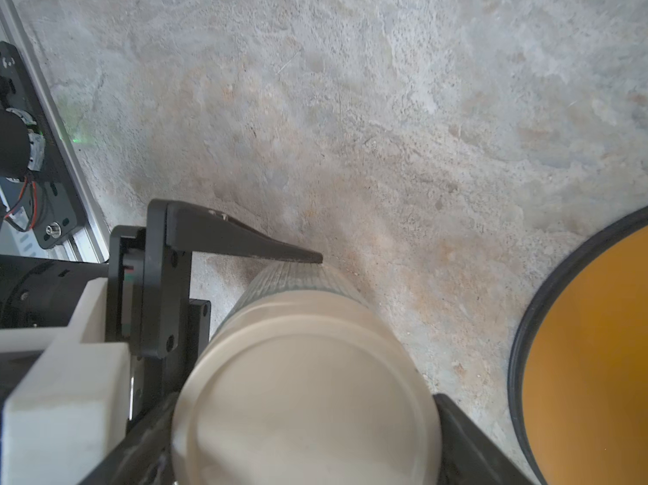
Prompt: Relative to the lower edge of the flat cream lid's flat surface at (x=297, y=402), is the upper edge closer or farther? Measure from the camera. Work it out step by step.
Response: Normal (right, down, forward): [0.02, 0.12, -0.99]
Result: Closer

